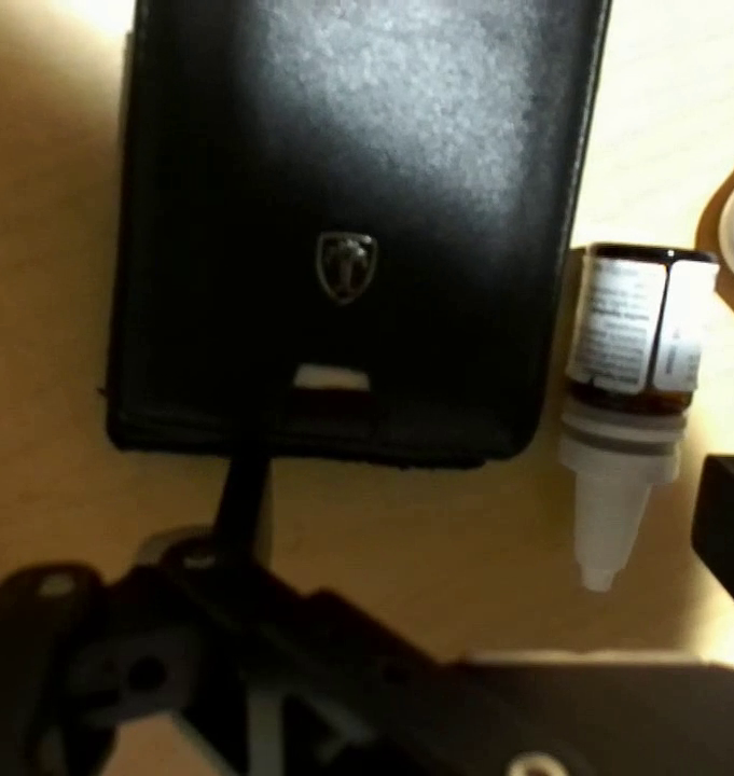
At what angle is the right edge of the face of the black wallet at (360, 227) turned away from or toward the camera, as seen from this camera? away by 10 deg
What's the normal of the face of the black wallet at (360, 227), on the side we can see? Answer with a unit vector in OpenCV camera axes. [0.18, 0.20, -0.96]
